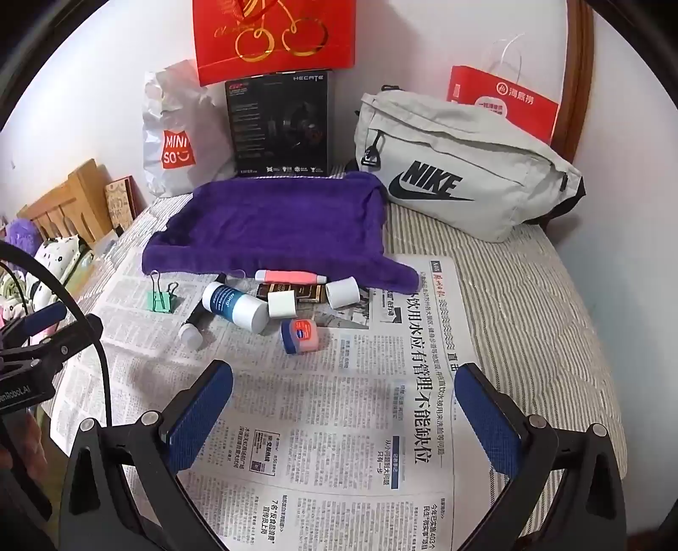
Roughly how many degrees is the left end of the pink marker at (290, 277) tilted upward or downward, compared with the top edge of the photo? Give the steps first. Ends: left (254, 276); right (326, 279)
Result: 3° up
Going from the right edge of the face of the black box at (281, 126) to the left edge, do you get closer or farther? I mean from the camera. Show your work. Normal (right, down, forward): [-0.10, 0.72, -0.69]
Result: farther
